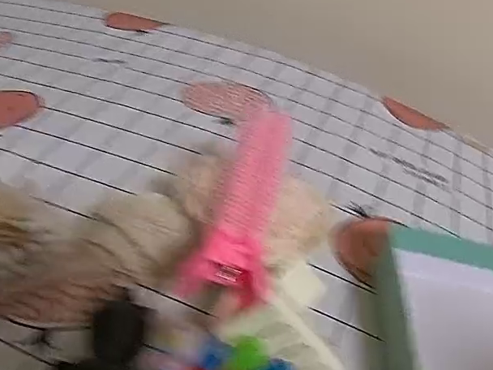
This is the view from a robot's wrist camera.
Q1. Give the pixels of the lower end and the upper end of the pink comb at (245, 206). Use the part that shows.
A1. (218, 306) and (273, 107)

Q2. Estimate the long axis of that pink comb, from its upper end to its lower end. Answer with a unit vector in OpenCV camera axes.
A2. x=-0.21, y=0.72, z=-0.66

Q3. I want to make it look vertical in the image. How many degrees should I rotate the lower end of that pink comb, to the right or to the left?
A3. Turn it 16 deg right

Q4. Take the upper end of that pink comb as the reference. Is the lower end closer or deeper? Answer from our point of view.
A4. Closer

